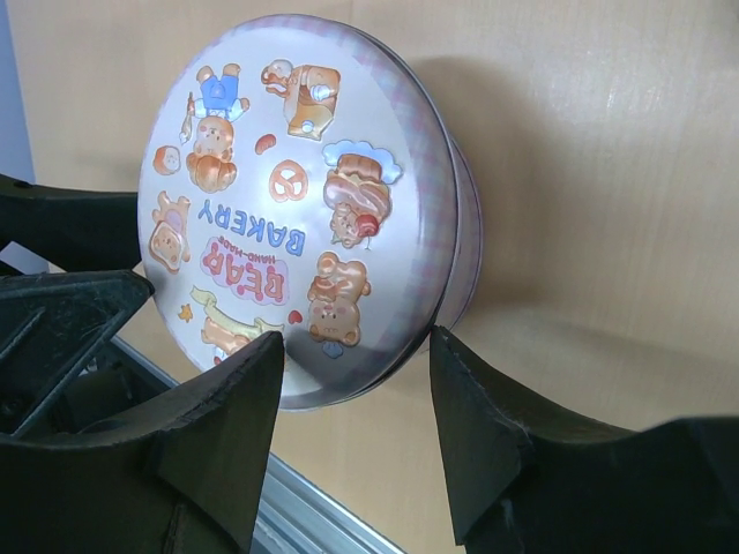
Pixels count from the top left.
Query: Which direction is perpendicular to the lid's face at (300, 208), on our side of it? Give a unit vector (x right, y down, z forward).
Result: [-0.52, 0.09, -0.85]
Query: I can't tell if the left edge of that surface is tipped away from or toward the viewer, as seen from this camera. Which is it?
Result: Away.
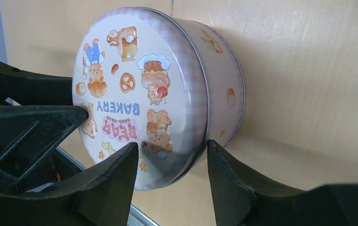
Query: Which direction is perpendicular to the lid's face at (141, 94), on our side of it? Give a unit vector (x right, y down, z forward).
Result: [-0.60, 0.14, -0.79]
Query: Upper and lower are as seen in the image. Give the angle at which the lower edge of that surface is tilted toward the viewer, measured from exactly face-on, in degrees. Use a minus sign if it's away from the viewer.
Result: -6
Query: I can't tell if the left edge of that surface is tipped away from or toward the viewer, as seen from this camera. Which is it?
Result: Away.
